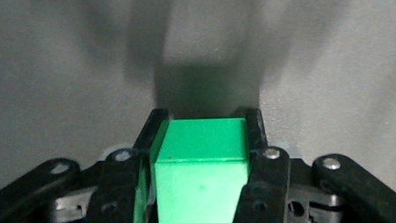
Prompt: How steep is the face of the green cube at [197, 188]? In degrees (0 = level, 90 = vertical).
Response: 9 degrees.

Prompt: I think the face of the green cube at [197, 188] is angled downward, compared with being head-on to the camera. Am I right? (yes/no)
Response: Yes.

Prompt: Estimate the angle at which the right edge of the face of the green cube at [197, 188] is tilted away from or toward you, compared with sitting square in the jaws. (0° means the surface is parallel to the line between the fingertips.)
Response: Away by 2 degrees.

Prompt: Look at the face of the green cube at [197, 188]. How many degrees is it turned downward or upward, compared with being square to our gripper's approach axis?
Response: Down by 3 degrees.

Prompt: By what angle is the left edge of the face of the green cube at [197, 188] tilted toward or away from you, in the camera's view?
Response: Away by 3 degrees.

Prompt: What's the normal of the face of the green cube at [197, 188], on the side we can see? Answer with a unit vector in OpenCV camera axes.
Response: (-0.05, 0.41, -0.91)

